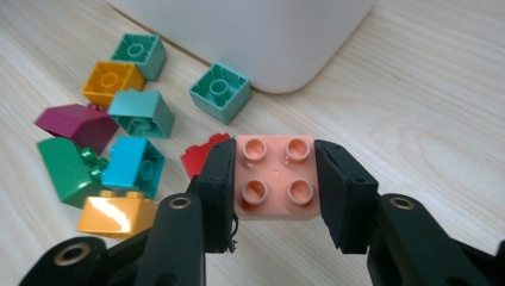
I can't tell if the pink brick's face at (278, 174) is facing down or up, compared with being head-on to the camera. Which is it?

Up.

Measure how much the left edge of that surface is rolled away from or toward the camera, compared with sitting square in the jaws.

2 deg away.

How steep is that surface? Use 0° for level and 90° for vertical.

2 deg.

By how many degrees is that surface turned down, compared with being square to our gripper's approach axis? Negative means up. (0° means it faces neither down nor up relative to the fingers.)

-45

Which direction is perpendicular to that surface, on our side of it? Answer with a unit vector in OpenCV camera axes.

[-0.02, -0.46, -0.89]

